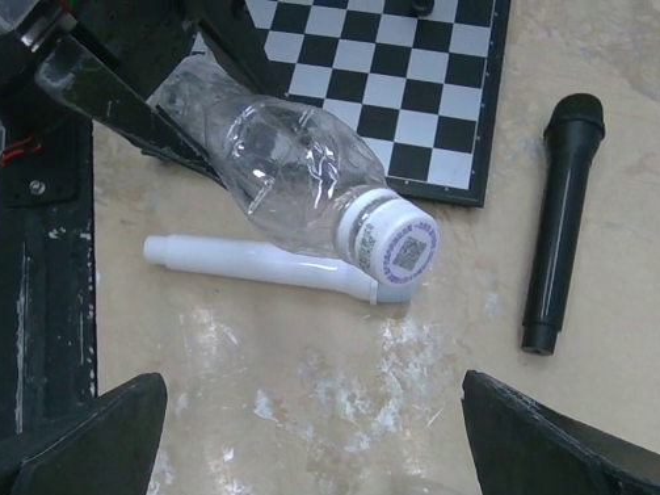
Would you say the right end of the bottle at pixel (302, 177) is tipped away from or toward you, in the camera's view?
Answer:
toward
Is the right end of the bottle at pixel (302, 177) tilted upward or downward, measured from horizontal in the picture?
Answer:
down
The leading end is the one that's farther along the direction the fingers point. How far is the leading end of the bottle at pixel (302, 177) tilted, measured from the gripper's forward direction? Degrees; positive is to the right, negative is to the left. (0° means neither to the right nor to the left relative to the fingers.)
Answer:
-38
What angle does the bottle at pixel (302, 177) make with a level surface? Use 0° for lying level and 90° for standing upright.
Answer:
18°
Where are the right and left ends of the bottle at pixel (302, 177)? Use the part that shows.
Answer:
(425, 270) and (166, 75)
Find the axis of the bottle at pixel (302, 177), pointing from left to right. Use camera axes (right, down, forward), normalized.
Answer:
x=0.63, y=0.52, z=-0.57
